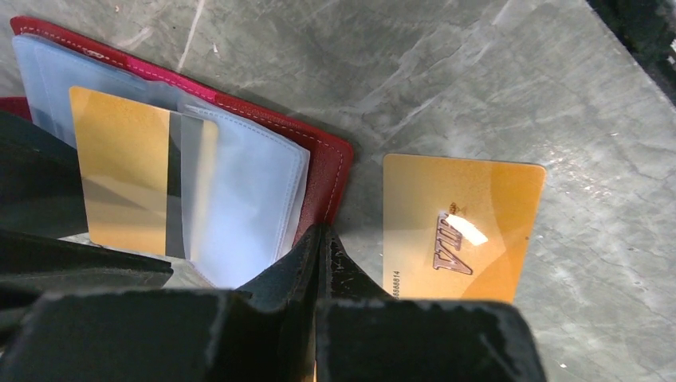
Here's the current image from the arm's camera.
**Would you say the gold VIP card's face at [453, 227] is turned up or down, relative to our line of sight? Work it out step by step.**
Normal (right, down, forward): x=-0.33, y=0.48, z=-0.81
Result: Down

